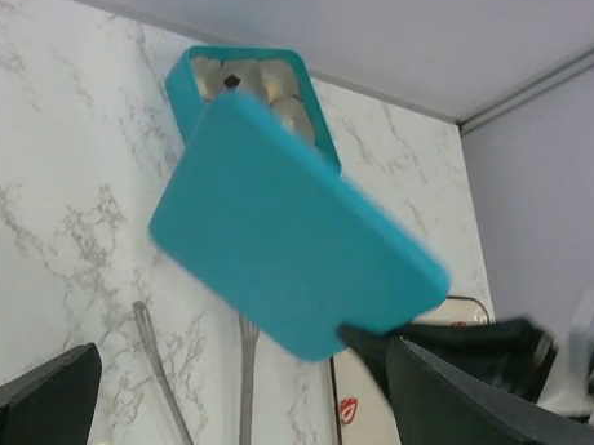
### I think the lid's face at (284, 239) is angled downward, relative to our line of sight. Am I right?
yep

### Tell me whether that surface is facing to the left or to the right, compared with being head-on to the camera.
left

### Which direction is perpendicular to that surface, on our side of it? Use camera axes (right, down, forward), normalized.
[-0.45, 0.57, -0.69]

